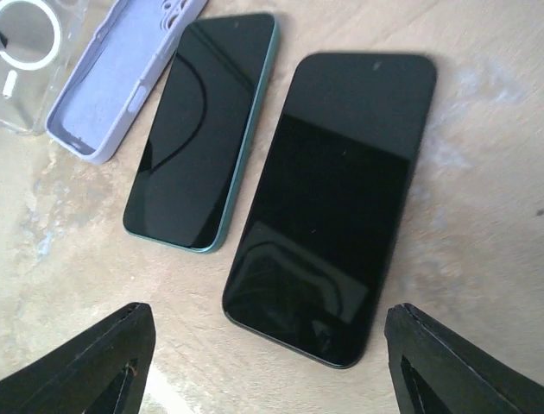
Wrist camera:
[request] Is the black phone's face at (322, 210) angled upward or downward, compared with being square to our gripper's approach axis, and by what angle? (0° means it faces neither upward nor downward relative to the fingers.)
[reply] Up by 40 deg.
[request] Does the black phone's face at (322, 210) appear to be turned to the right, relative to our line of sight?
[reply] No.
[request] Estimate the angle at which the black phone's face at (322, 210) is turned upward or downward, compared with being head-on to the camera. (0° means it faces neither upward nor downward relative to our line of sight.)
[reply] Up by 13 deg.
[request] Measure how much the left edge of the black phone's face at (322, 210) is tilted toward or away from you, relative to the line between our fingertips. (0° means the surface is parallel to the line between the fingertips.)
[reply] Away by 21 deg.
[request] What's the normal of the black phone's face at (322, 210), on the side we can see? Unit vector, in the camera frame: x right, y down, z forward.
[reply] (-0.36, -0.23, -0.91)
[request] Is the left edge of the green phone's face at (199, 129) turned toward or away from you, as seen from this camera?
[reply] Away.
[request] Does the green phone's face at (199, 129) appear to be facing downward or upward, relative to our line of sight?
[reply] Up.
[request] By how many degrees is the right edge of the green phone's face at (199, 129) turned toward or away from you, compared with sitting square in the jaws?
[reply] Toward by 22 deg.
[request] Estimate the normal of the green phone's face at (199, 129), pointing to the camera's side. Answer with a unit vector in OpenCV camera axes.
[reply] (-0.38, -0.24, -0.89)
